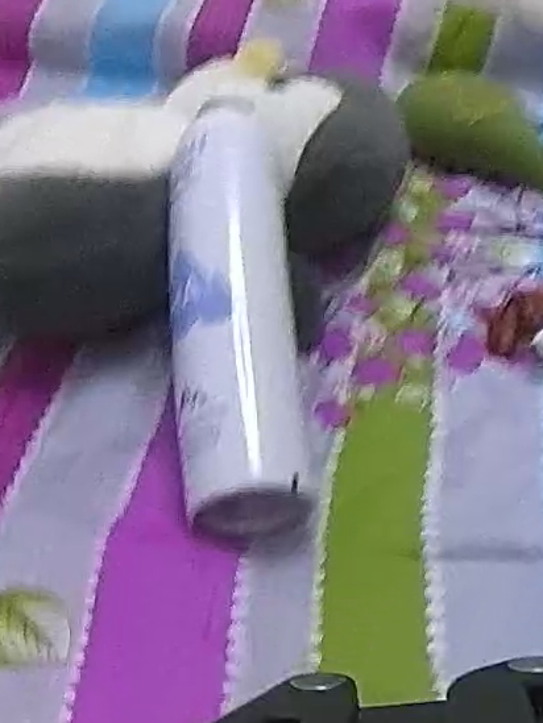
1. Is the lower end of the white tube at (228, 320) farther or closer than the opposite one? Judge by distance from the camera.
Closer.
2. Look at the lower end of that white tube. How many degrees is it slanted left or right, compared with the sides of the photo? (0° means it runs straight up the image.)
4° right.
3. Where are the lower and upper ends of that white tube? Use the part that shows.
(253, 539) and (223, 101)
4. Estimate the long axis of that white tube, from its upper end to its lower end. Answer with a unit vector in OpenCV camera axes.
x=0.10, y=0.86, z=-0.50
